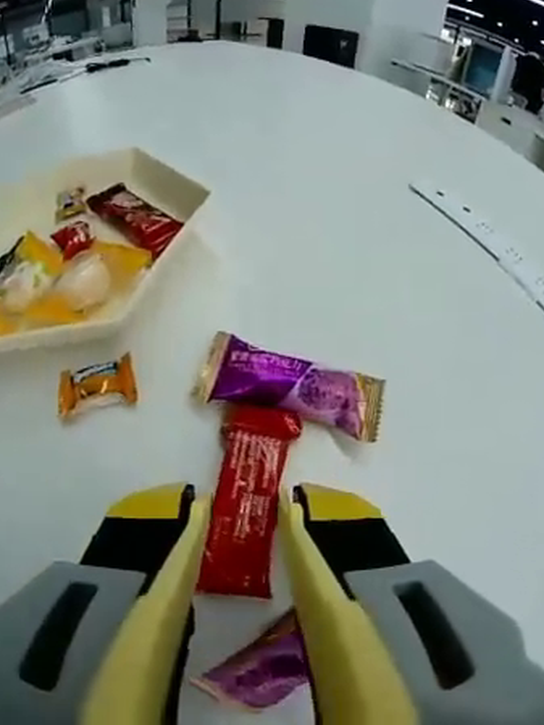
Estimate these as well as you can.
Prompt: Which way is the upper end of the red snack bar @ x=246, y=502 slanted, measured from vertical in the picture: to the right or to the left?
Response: to the right

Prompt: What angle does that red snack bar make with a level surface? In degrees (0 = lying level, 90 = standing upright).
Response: 1 degree

